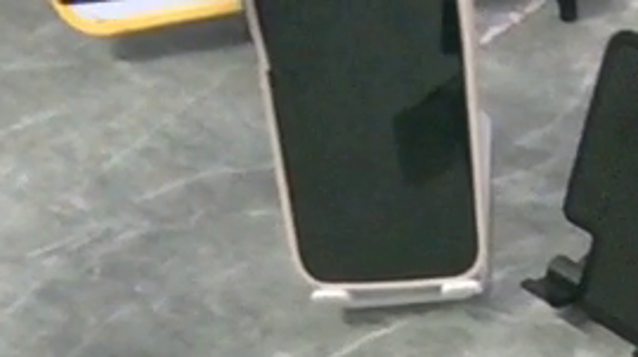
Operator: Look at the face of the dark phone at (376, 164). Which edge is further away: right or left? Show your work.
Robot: Normal (right, down, forward): x=-0.21, y=0.31, z=-0.93
Result: the left edge
